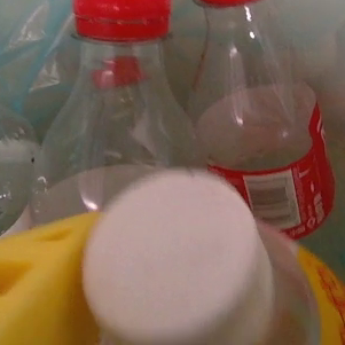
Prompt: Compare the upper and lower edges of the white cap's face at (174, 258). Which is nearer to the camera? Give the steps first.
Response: Normal (right, down, forward): x=-0.20, y=-0.50, z=-0.84
Result: Lower

